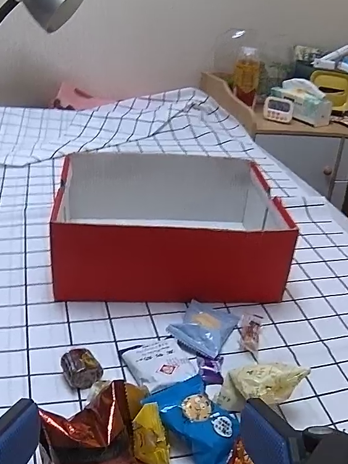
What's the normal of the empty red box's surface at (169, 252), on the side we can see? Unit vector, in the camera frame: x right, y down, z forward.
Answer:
(0.09, 0.57, -0.82)
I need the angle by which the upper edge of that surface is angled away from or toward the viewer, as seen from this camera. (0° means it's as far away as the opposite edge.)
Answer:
37 deg toward
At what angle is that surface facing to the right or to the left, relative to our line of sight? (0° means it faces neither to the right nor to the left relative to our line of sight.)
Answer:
6 deg right
